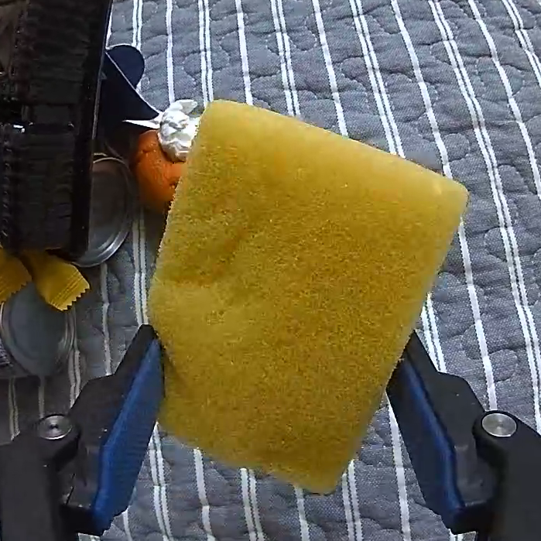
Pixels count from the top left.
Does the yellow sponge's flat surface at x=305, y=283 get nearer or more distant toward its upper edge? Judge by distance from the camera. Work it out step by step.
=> Normal (right, down, forward): [-0.28, 0.21, -0.94]
Result: Nearer
